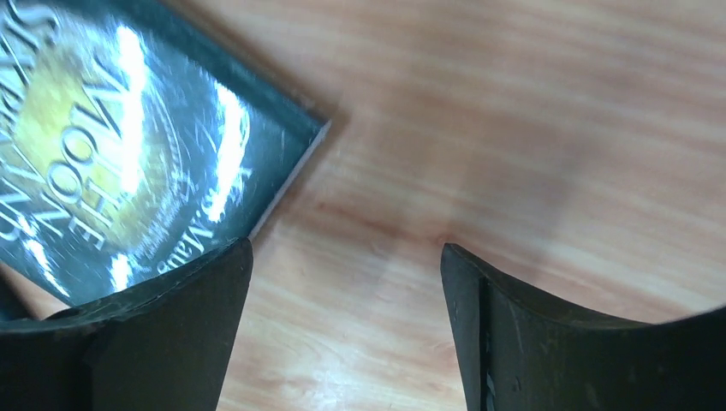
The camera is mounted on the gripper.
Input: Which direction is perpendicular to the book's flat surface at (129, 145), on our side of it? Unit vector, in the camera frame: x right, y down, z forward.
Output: (-0.11, 0.31, -0.94)
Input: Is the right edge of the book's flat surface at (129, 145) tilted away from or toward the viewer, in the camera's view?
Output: Toward
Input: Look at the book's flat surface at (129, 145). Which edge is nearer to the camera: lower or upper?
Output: Upper
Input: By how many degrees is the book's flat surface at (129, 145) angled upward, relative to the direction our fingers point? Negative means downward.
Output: 32
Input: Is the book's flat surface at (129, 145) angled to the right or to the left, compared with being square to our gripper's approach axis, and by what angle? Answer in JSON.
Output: {"direction": "left", "degrees": 8}
